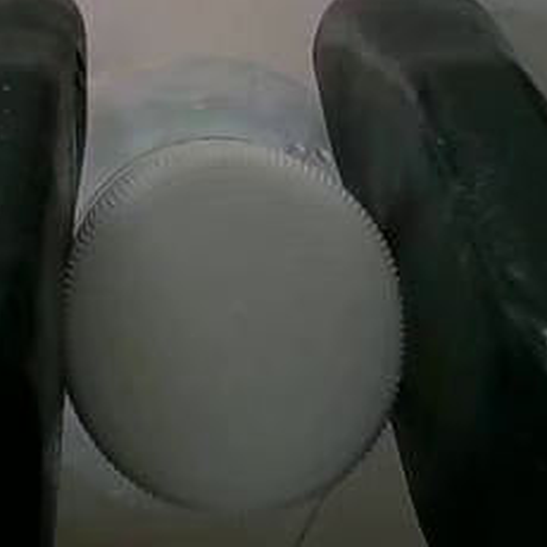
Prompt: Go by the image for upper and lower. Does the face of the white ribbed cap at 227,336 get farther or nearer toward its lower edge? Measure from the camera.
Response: Farther

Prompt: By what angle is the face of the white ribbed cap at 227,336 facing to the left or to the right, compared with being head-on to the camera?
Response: To the right by 5°

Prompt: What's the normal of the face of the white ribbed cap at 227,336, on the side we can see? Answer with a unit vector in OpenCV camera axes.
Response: (0.12, 0.17, -0.98)

